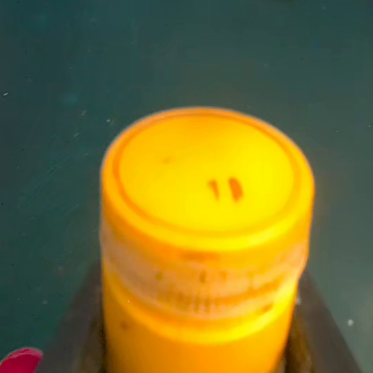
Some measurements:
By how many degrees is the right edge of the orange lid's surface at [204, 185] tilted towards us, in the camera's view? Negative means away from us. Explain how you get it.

Normal (right, down, forward): (0.04, -0.65, -0.76)
Result: -5

